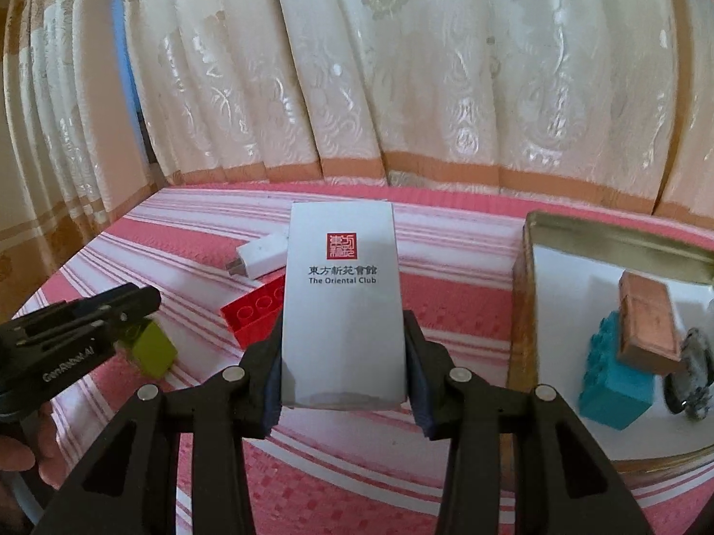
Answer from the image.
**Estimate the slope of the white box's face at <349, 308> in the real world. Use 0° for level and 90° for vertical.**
30 deg

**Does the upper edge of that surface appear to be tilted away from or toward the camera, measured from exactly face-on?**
Away

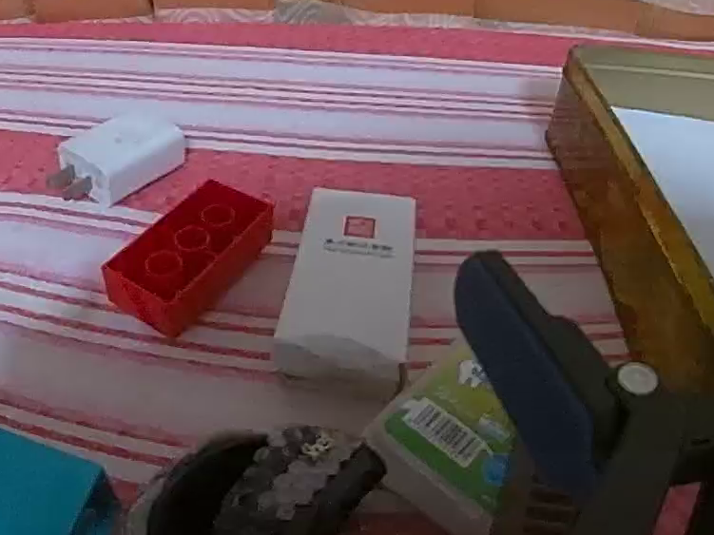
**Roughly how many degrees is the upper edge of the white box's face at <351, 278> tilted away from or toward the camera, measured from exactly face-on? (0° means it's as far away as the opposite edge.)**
42 deg away

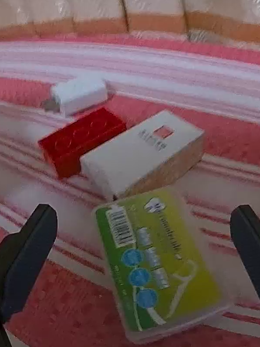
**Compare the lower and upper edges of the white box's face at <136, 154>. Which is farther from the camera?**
Upper

